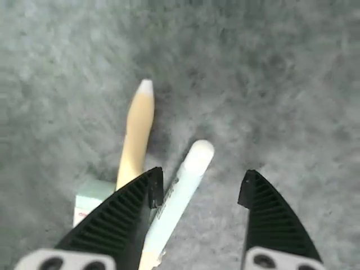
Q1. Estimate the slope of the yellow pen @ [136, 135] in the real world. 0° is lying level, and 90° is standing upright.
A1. 0 deg

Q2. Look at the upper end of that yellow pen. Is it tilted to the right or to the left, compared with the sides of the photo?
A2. right

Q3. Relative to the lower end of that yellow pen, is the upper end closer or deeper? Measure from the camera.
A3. closer

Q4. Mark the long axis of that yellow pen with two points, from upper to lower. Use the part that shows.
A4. [146, 79] and [126, 191]

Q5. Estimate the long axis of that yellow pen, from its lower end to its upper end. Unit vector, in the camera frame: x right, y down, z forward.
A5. [0.22, -0.91, -0.35]

